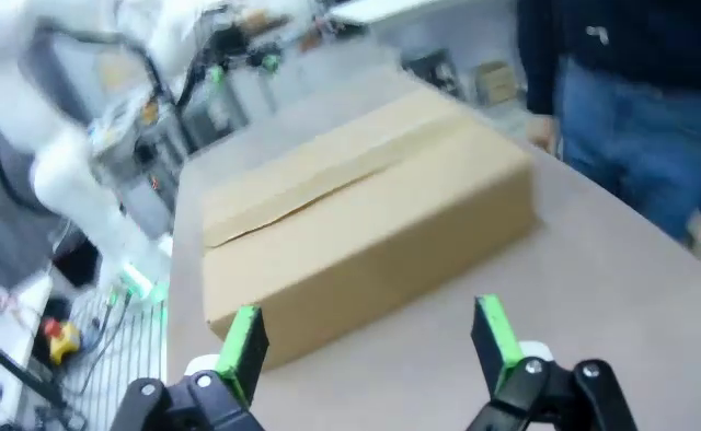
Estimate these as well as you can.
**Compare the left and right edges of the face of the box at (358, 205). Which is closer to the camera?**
right

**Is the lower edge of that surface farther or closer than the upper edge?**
closer

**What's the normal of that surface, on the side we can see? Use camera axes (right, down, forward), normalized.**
(-0.32, -0.73, -0.61)

